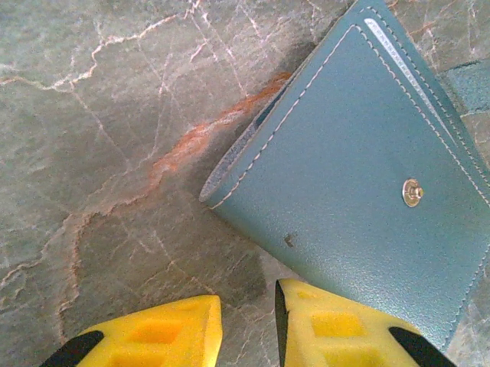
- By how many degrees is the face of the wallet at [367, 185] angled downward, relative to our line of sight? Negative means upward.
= 4
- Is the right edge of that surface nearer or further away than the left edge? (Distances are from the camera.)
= further away
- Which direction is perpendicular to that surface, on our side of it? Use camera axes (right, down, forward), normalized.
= [0.41, 0.05, -0.91]
